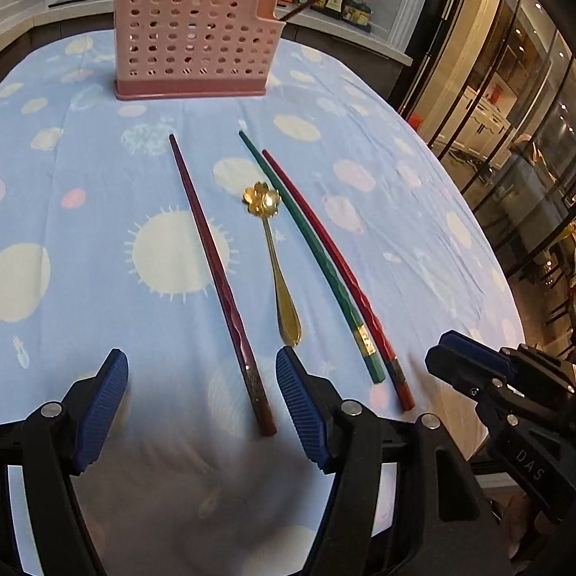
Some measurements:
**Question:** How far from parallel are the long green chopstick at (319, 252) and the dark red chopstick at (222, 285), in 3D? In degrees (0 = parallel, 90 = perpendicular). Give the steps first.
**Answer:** Ends: lower (381, 382); upper (239, 131)
Axis, upper to lower (right, down, forward): [0.42, 0.86, -0.28]
Other ends: upper (170, 134); lower (269, 436)
Other axis, lower to upper: [-0.37, -0.88, 0.30]
Result: 3°

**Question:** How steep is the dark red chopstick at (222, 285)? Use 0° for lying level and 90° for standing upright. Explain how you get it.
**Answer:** Ends: upper (170, 134); lower (269, 436)
Axis, lower to upper (right, down, forward): [-0.37, -0.88, 0.30]
Up: [0.37, -0.43, -0.82]
Result: 0°

